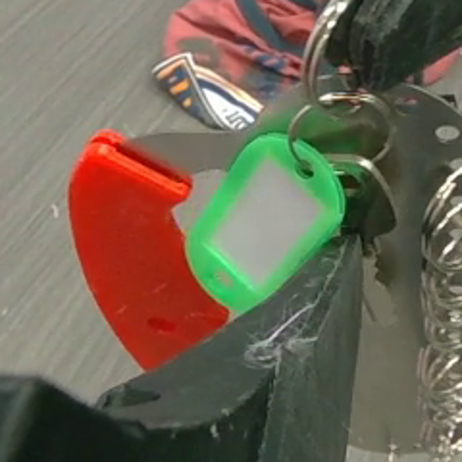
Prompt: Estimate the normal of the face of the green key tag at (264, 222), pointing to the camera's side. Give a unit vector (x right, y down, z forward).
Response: [-0.44, 0.45, -0.77]

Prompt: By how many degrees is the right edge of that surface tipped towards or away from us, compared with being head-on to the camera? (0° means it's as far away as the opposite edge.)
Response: towards by 27°

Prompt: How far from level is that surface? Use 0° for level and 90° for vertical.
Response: 68°

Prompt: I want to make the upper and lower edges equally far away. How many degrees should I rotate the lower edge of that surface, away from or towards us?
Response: turn it towards us by 29°

